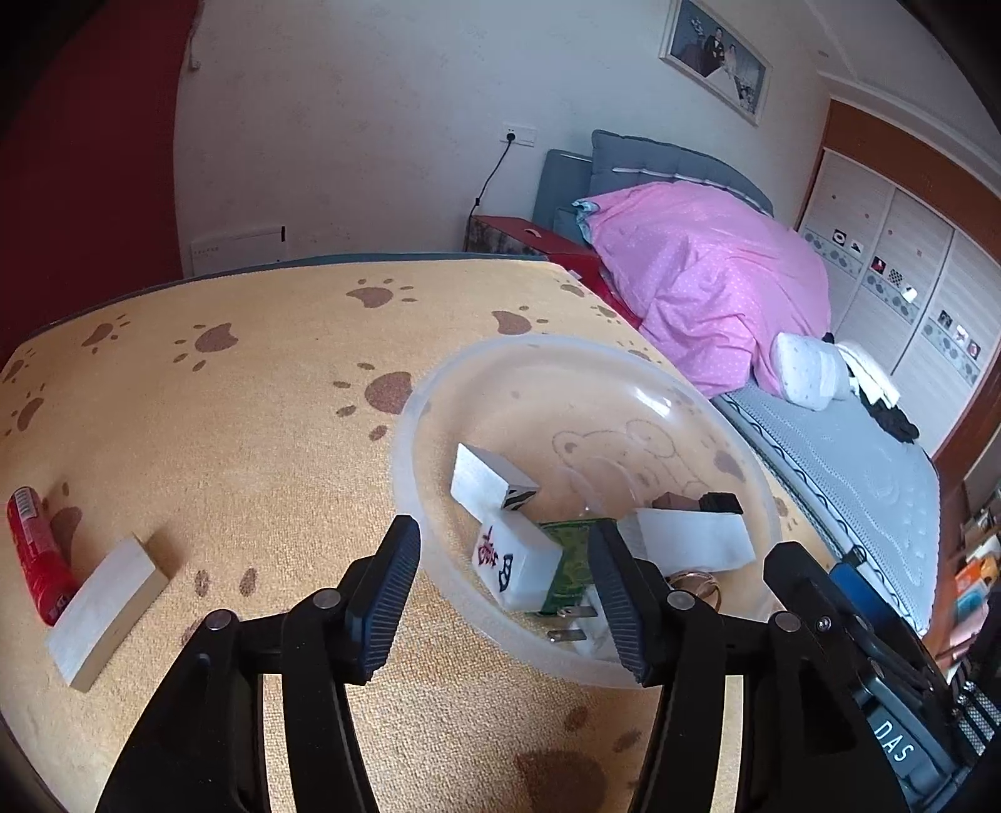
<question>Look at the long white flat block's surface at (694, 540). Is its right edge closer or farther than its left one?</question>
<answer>farther</answer>
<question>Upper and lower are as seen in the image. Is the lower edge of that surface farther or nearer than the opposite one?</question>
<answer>nearer</answer>
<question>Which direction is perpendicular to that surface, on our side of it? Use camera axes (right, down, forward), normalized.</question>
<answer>x=0.38, y=-0.58, z=-0.72</answer>
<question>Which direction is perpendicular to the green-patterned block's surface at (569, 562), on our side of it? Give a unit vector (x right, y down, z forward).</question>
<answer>x=0.18, y=-0.74, z=-0.64</answer>
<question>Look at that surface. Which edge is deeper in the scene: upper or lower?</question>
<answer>upper</answer>
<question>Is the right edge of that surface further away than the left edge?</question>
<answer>yes</answer>
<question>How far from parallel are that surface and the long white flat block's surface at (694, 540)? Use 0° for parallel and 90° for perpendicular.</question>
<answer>15 degrees</answer>
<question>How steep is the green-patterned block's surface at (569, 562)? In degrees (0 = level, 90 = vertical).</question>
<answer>2 degrees</answer>
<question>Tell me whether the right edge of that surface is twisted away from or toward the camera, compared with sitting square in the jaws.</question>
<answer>away</answer>
